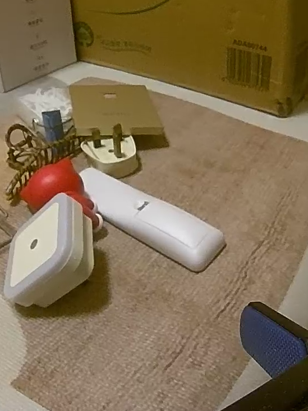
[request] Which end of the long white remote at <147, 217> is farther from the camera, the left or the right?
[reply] the left end
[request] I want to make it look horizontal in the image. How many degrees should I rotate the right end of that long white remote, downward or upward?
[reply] turn it 32° upward
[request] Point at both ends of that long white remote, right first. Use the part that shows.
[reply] <216, 260> and <78, 175>
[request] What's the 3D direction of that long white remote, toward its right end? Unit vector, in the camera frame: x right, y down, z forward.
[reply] [0.75, 0.43, -0.51]
